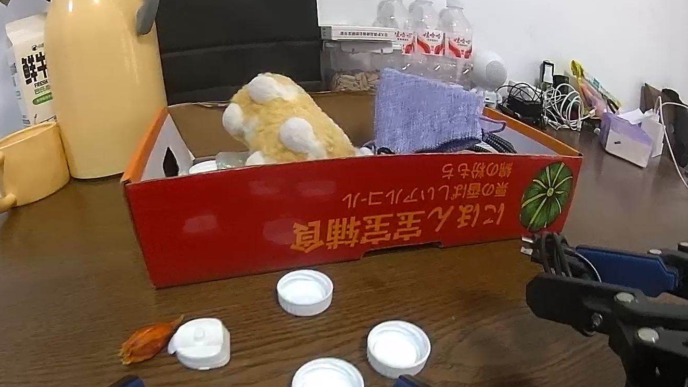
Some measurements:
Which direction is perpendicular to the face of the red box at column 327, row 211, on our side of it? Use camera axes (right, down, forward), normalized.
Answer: [0.31, 0.45, -0.84]
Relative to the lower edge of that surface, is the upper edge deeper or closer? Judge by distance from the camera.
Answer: Closer.
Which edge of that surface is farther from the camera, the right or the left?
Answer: The right edge.
